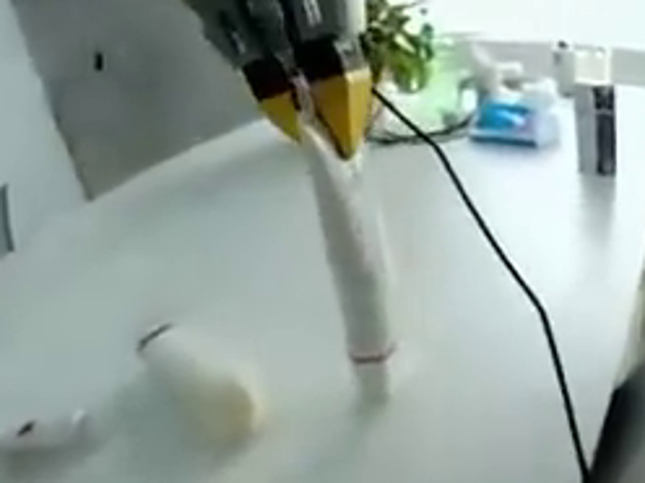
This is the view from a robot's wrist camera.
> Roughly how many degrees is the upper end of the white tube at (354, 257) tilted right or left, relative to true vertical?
1° right
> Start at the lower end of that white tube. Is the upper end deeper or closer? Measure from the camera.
closer
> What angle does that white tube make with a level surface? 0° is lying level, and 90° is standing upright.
89°
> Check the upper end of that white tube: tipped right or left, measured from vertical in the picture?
left
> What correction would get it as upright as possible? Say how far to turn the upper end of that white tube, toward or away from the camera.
turn it 1° away from the camera
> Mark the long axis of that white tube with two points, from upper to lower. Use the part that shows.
(323, 116) and (381, 401)
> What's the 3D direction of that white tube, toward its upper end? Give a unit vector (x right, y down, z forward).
[-0.21, -0.90, -0.38]
